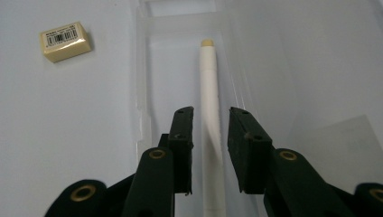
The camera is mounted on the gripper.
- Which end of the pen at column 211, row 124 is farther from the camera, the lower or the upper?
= upper
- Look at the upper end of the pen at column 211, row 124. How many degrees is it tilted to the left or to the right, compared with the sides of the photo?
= left by 3 deg
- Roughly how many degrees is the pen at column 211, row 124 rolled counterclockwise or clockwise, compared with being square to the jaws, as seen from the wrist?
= CCW by 1 deg
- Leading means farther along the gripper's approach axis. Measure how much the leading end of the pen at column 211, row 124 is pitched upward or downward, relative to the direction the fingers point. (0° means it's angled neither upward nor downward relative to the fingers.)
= up by 52 deg
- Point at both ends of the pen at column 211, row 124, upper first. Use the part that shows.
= column 207, row 39 and column 215, row 216
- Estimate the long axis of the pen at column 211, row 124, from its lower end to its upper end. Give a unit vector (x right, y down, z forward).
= [-0.01, -0.94, 0.34]
